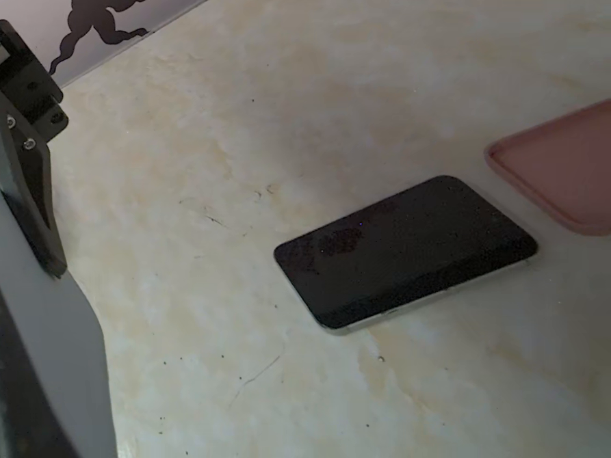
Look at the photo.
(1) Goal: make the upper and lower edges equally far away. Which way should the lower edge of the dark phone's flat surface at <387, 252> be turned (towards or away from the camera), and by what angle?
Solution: turn it 29 deg away from the camera
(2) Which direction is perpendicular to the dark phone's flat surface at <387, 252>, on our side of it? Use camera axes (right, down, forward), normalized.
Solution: (-0.19, -0.50, -0.85)
